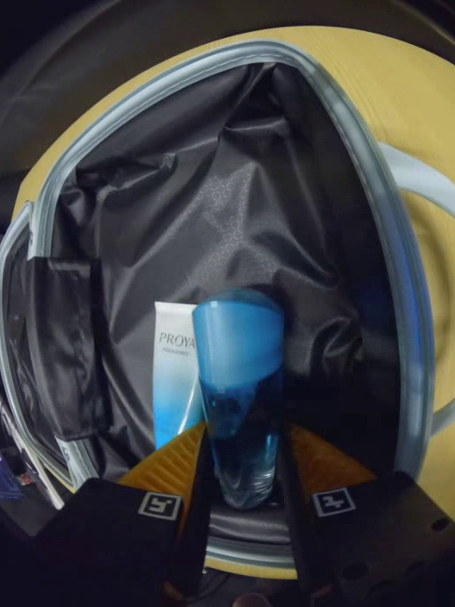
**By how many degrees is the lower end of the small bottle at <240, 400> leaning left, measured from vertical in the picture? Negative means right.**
-4

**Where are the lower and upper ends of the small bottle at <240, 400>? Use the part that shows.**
<248, 508> and <235, 289>

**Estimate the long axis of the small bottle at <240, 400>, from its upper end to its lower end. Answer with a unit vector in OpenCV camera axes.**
x=0.04, y=1.00, z=0.05

